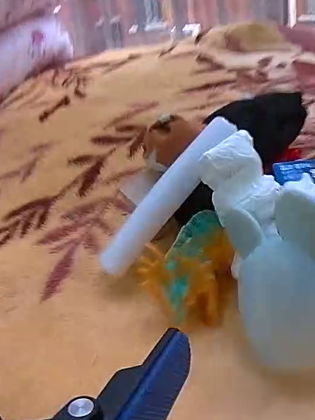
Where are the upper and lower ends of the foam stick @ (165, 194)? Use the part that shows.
(226, 118) and (109, 274)
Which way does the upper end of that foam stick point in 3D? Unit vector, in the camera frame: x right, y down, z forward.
[0.60, -0.79, -0.07]
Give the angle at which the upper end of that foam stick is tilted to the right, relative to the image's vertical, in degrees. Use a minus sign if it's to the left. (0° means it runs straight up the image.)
37
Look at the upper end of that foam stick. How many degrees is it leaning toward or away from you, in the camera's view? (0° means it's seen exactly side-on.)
toward me by 2°
